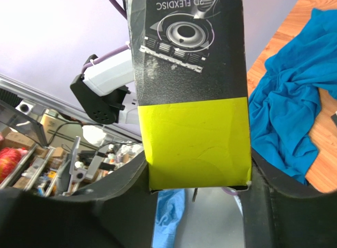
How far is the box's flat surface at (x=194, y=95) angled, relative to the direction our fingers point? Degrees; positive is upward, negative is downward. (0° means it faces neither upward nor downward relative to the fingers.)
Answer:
43
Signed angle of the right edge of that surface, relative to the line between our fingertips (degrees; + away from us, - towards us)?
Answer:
-3
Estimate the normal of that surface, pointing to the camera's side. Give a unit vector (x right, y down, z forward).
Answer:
[-0.19, 0.14, -0.97]
